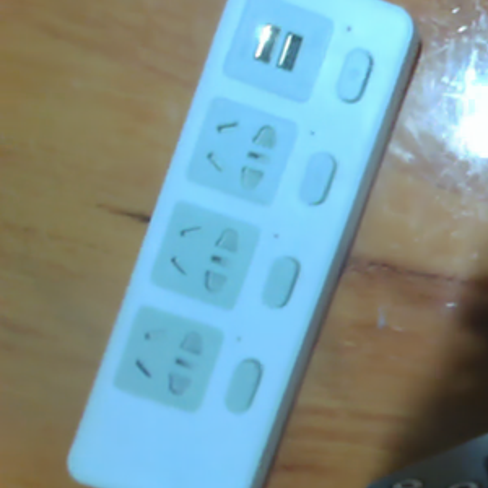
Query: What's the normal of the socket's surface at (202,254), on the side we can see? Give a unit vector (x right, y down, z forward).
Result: [-0.31, 0.07, -0.95]
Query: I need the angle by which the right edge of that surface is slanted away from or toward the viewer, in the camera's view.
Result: Toward the viewer by 21 degrees
